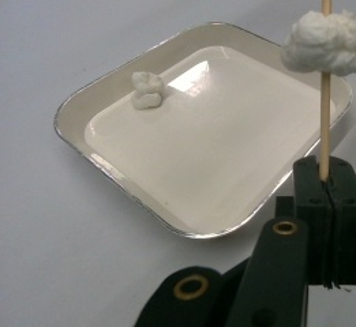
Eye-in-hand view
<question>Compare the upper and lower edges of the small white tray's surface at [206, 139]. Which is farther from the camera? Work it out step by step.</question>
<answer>Normal (right, down, forward): [-0.26, -0.57, -0.78]
Result: Upper.</answer>
